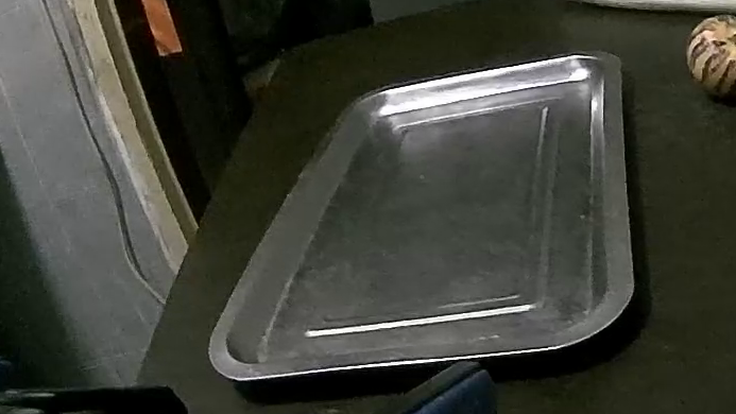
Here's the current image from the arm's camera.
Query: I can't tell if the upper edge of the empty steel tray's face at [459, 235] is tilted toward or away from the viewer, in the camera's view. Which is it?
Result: away from the viewer
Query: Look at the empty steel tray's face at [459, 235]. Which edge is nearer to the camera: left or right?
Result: the right edge
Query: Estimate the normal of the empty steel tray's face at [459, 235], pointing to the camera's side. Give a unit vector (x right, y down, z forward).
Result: x=-0.33, y=-0.82, z=-0.46
